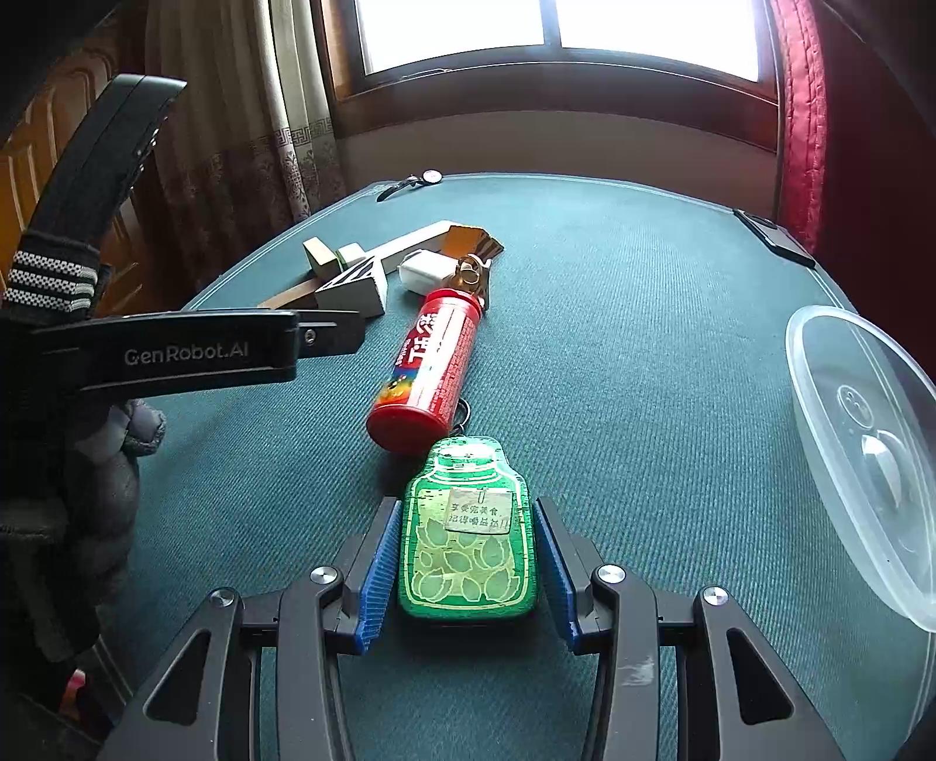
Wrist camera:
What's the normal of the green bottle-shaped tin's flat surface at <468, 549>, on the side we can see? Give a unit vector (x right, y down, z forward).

x=-0.07, y=-0.71, z=-0.70

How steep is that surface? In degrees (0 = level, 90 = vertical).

3 degrees.

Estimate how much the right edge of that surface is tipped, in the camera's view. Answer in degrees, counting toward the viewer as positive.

4

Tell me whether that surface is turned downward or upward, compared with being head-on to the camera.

Up.

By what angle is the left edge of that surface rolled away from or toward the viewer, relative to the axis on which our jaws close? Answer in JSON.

{"direction": "away", "degrees": 4}

